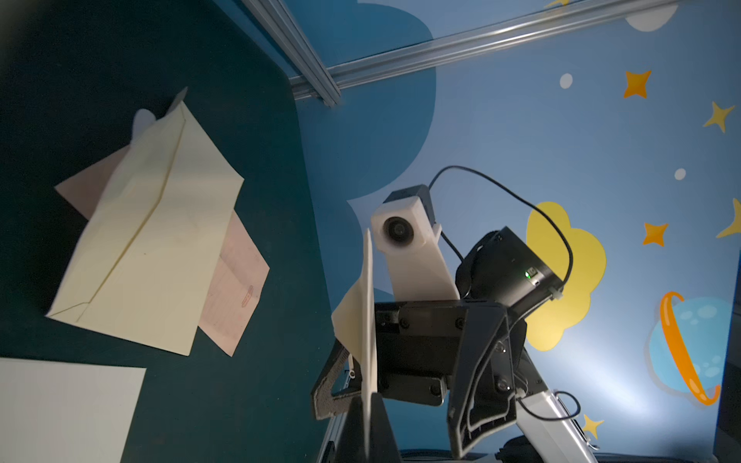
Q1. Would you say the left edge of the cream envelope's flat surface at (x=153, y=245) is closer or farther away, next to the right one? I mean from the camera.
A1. Closer.

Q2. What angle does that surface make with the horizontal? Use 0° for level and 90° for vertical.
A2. 0°.

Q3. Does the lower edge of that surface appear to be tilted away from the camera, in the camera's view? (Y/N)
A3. N

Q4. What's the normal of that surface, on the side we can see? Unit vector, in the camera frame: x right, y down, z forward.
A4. [0.98, -0.13, -0.15]

